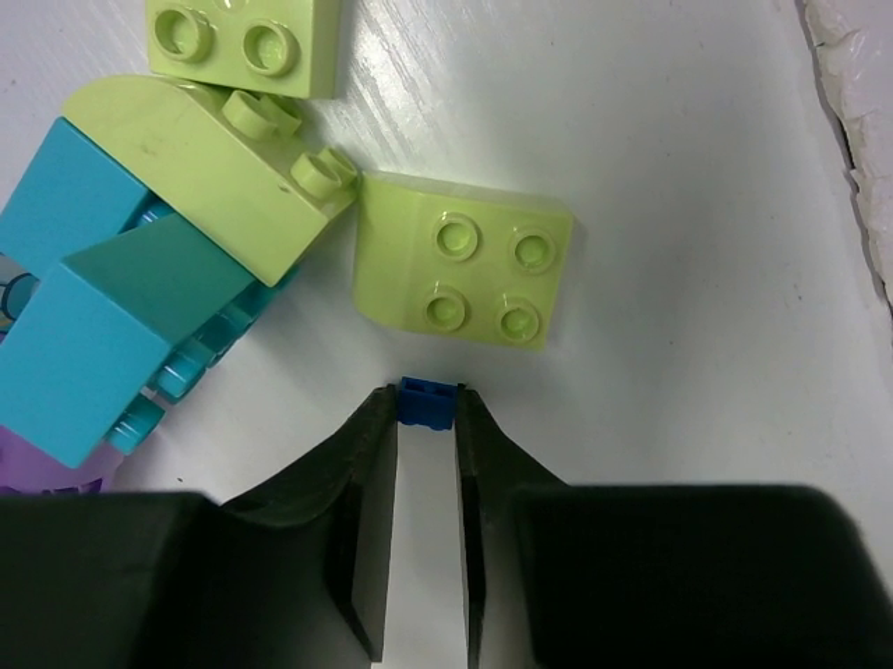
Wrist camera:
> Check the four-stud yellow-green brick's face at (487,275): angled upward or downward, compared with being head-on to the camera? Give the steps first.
Normal (right, down, forward): x=-0.07, y=0.40, z=-0.91
Result: down
